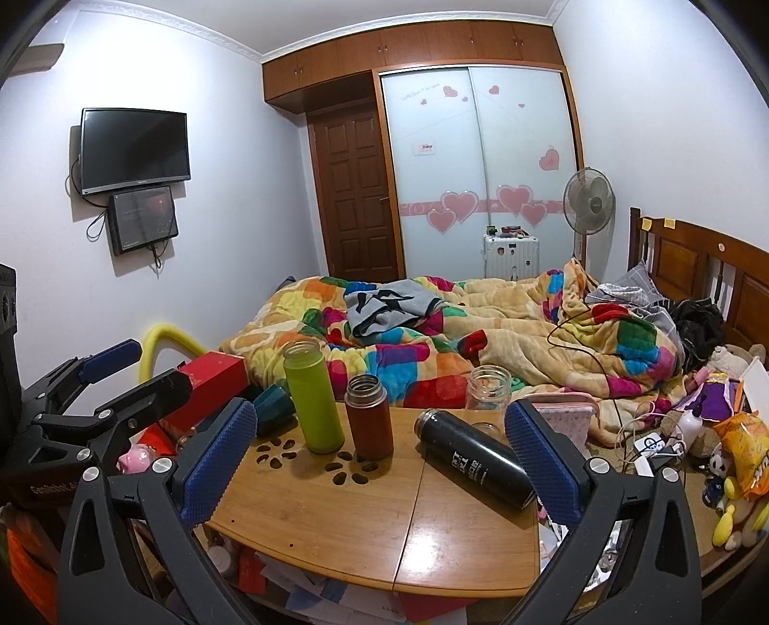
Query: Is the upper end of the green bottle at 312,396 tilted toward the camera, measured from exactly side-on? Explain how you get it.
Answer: Ends: upper 299,339; lower 328,452
Axis, lower to upper (right, down, forward): (-0.11, -0.95, -0.29)
Result: yes
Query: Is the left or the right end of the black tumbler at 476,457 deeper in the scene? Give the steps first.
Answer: Ends: left 419,415; right 534,497
Axis, right to left (right, down, forward): (-0.57, -0.27, 0.78)
Result: the left end
